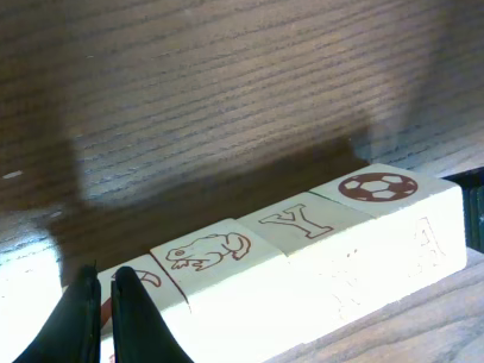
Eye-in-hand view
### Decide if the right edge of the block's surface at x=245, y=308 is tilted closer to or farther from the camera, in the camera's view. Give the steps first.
Normal (right, down, forward): [0.52, 0.19, -0.83]
Result: farther

